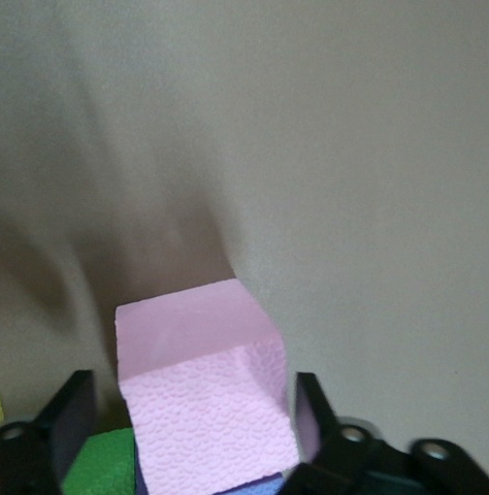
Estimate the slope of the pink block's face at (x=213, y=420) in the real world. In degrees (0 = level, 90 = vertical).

2°

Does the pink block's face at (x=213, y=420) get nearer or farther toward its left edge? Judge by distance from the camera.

nearer

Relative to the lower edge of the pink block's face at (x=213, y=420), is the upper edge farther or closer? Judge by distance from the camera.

closer

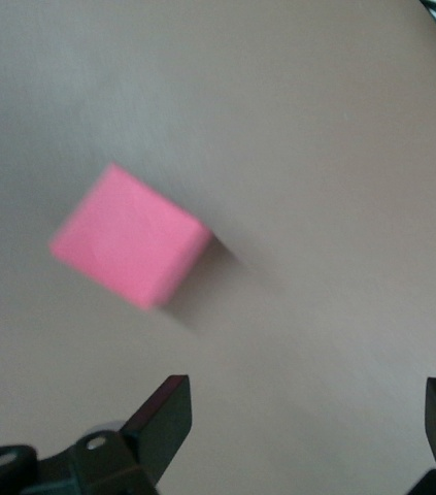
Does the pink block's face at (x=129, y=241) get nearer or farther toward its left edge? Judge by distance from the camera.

farther

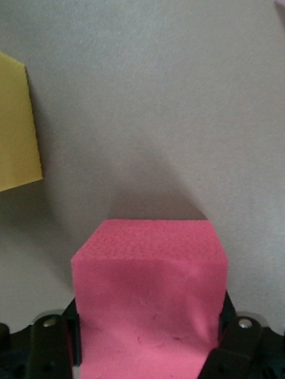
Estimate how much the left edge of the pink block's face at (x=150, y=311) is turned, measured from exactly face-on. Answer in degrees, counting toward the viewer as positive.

-3

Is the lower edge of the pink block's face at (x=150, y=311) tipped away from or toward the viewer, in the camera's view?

away from the viewer

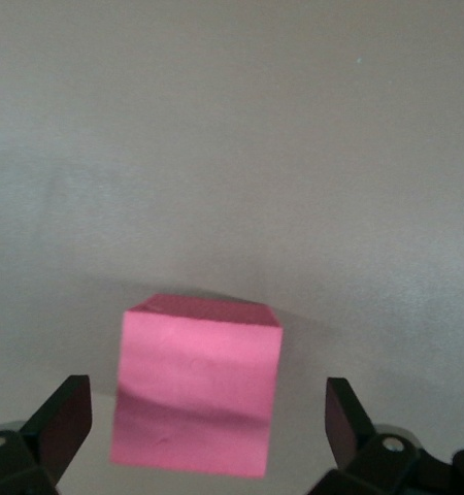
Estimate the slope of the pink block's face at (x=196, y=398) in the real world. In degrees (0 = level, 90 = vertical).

1°

